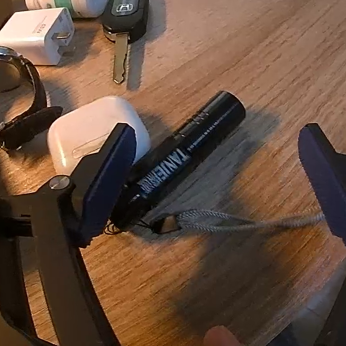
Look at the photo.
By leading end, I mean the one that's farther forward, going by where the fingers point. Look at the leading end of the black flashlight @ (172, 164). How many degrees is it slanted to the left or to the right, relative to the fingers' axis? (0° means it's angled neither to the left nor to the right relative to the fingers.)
Right by 41 degrees

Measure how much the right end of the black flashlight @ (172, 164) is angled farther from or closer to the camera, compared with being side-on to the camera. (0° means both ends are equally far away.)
Farther by 15 degrees

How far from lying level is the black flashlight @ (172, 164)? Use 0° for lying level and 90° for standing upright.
1 degree

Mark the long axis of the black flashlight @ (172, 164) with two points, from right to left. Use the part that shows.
(237, 97) and (105, 227)

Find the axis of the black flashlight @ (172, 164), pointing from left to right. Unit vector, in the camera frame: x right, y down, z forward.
x=0.68, y=-0.70, z=0.22

